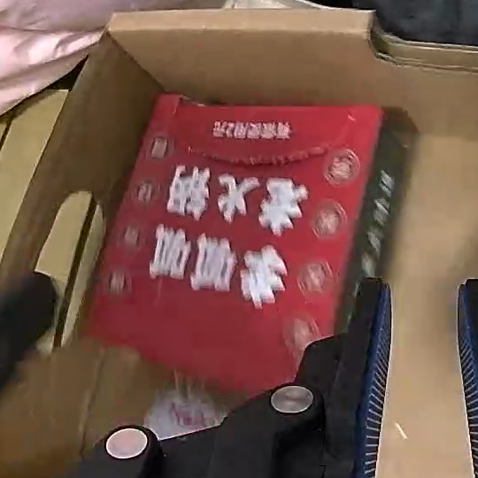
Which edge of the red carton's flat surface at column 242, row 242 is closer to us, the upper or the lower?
lower
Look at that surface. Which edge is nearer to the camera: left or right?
right
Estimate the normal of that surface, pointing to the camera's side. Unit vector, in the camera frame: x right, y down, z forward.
x=-0.52, y=-0.25, z=-0.82
